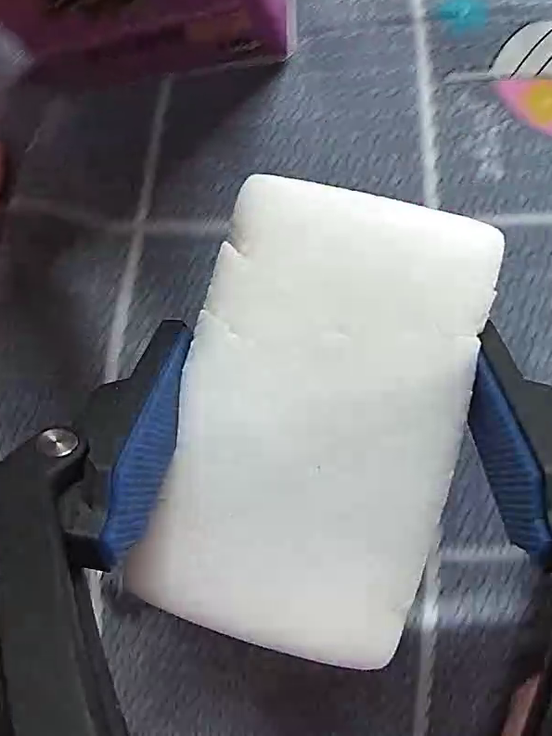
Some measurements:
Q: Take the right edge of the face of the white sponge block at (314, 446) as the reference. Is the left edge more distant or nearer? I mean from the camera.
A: more distant
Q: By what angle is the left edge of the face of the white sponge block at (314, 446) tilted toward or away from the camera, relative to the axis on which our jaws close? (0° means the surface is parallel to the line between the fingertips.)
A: away from the camera by 7°
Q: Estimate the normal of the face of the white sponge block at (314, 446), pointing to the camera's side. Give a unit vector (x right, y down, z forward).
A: x=-0.21, y=-0.03, z=-0.98
